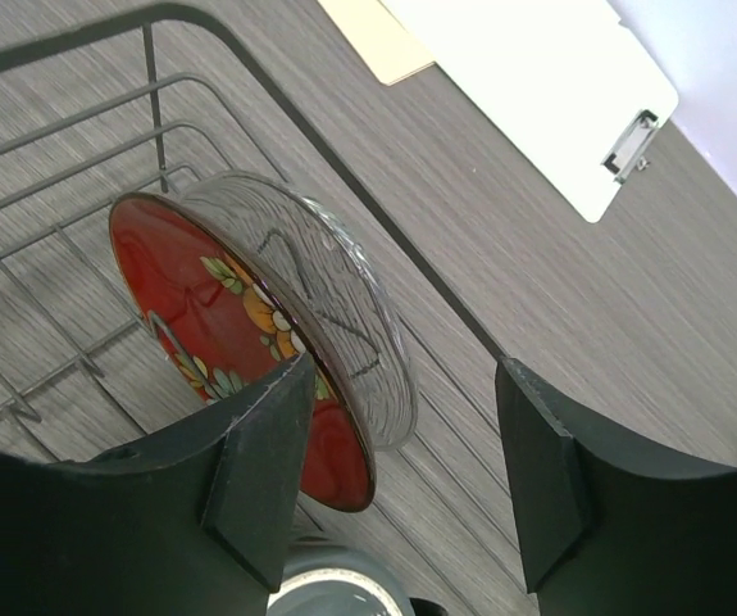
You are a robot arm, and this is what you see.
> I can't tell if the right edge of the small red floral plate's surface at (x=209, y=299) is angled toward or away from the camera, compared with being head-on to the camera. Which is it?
Toward.
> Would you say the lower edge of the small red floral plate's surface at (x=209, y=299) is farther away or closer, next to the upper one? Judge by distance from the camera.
Farther away.
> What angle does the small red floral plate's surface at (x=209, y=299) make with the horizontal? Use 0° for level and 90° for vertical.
82°.
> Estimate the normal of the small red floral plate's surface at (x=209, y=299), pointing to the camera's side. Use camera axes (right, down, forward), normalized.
[-0.58, 0.61, -0.55]
